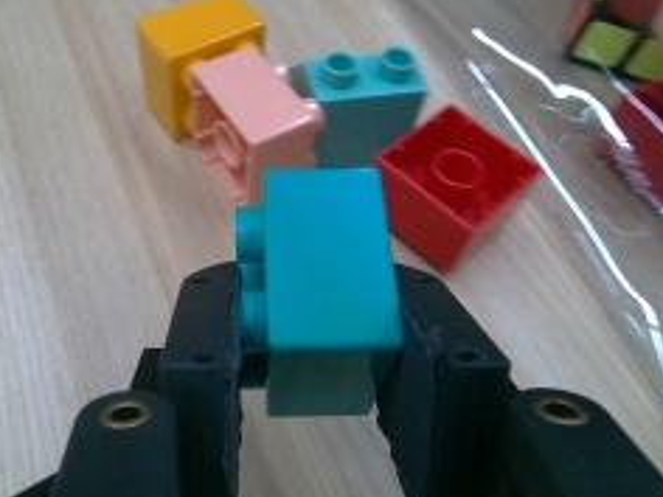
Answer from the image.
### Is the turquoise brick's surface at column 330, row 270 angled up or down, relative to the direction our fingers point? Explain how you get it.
Normal (right, down, forward): x=0.09, y=-0.49, z=-0.87
Fingers: x=-0.12, y=-0.26, z=0.96
Result: Up.

